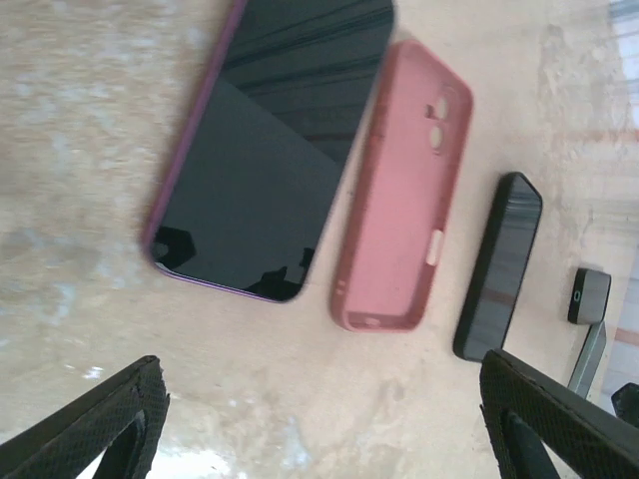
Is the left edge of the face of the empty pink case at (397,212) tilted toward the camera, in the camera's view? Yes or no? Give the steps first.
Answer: Normal (right, down, forward): [0.66, 0.15, -0.73]
Result: yes
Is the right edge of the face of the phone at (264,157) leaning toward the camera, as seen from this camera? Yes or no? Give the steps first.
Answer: Normal (right, down, forward): [0.66, 0.17, -0.73]
Result: no
